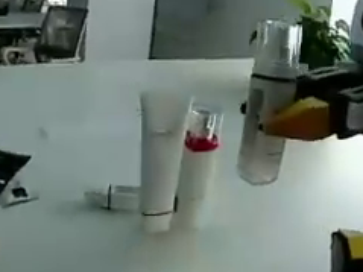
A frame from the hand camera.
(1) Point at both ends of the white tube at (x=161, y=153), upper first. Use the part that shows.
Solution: (x=167, y=90) and (x=154, y=217)
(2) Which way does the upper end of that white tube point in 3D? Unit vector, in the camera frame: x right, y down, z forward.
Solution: x=0.11, y=-0.91, z=-0.39
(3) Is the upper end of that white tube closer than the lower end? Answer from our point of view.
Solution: yes
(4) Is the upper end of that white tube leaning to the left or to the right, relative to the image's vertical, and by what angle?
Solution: 6 degrees to the right
